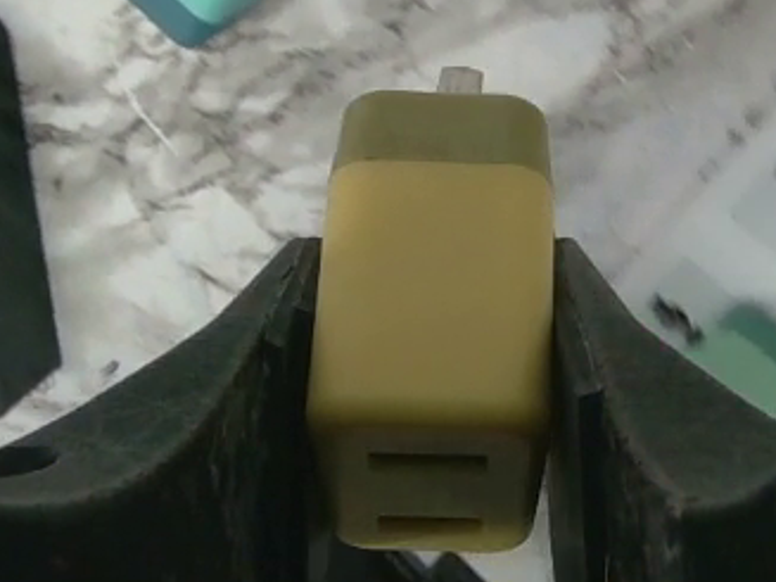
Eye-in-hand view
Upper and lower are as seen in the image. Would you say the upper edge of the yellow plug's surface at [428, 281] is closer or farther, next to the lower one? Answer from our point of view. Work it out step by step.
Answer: Normal (right, down, forward): [-0.06, -0.44, -0.90]
Result: farther
